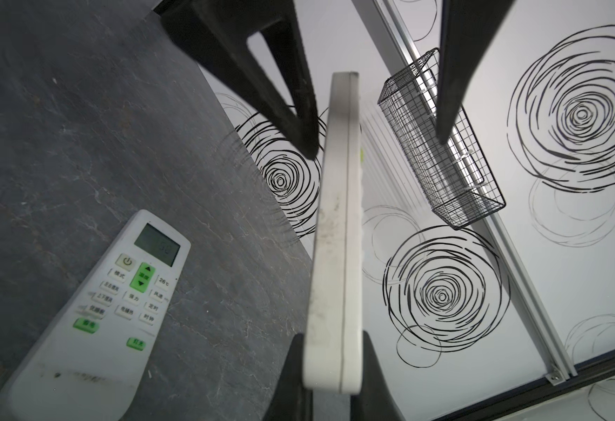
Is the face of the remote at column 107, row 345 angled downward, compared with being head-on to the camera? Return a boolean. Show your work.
Normal (right, down, forward): [0.83, -0.50, -0.25]
Result: False
